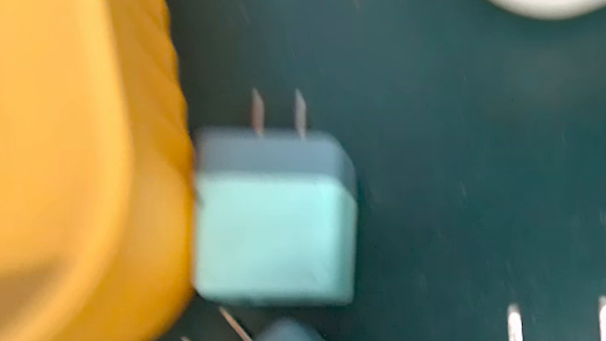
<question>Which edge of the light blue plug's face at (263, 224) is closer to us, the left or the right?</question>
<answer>Right</answer>
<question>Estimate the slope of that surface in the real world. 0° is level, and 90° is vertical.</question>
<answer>3 degrees</answer>
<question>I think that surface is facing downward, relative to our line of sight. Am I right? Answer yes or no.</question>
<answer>No</answer>
